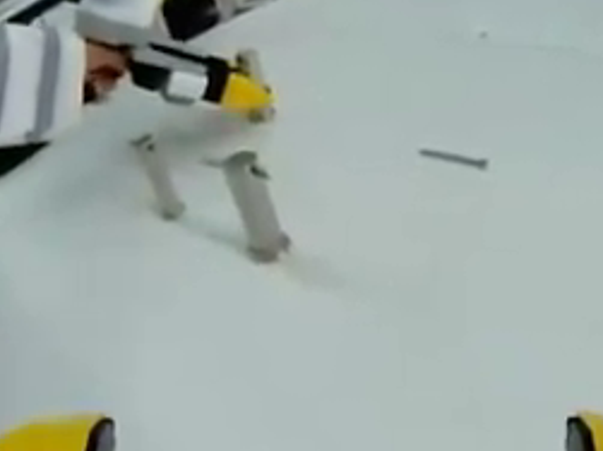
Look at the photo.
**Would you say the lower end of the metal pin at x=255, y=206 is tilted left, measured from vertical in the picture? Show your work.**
Ends: lower x=273, y=260; upper x=238, y=152
Result: no

